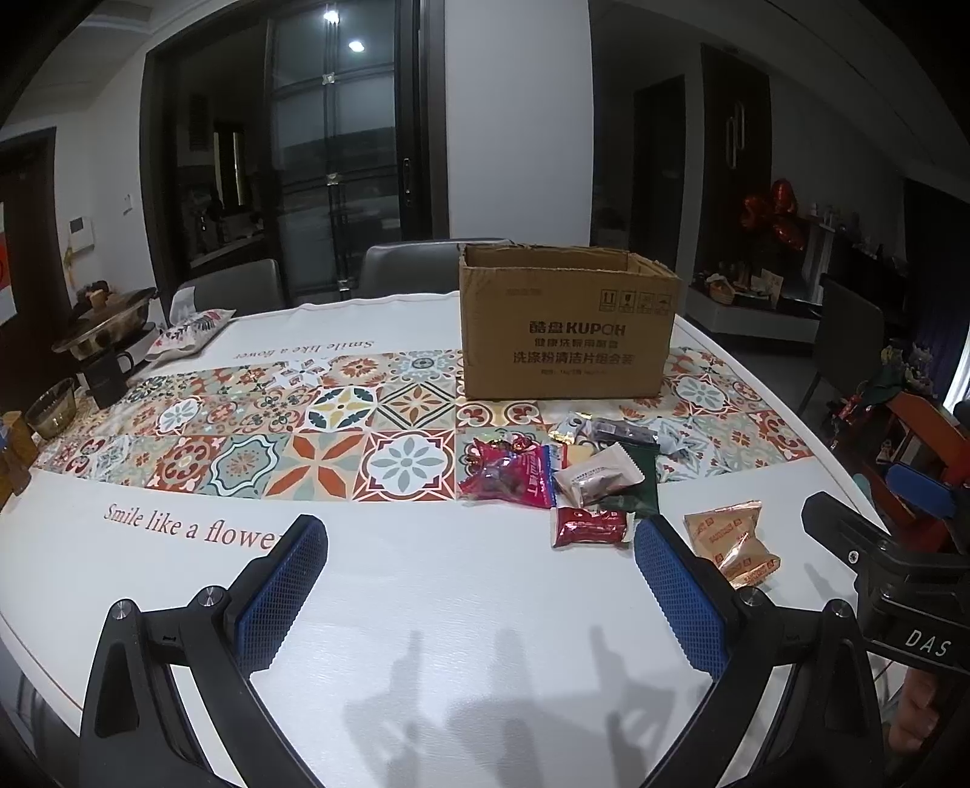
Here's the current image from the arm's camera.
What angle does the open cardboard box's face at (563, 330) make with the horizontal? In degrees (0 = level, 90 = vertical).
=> 89°.
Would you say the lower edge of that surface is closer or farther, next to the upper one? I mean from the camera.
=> Farther.
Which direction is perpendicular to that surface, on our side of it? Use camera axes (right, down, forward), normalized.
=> x=0.02, y=0.55, z=-0.84
